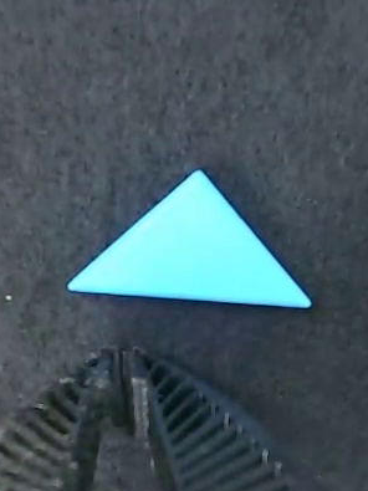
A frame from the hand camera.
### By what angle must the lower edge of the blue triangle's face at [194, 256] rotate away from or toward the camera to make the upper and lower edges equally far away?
Turn it toward the camera by 9°.

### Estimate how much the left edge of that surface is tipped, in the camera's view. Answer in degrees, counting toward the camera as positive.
2

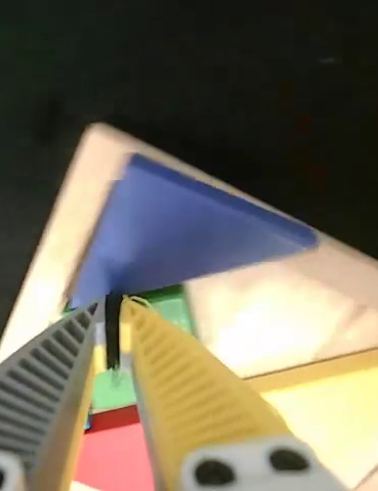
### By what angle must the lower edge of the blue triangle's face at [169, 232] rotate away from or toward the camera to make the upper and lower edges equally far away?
Turn it toward the camera by 30°.

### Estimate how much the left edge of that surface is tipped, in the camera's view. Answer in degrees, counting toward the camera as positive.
-5

